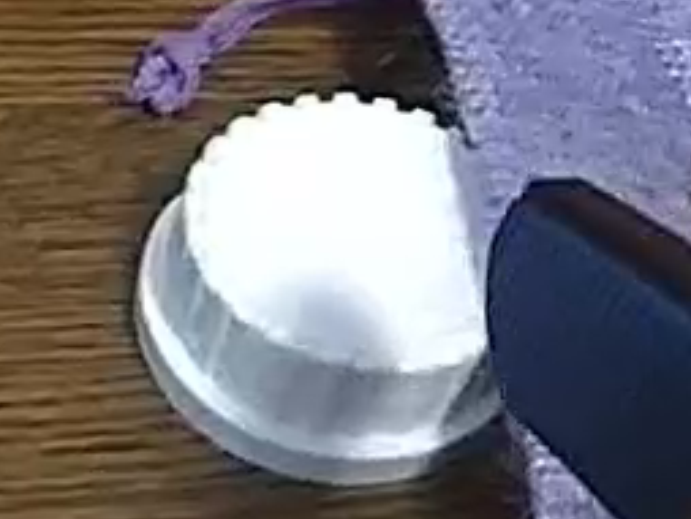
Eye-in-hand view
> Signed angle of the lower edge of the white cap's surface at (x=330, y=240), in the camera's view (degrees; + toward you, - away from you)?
41
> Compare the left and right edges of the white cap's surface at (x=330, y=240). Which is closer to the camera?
the left edge
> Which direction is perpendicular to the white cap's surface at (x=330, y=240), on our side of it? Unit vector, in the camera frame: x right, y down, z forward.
x=0.14, y=-0.64, z=-0.75
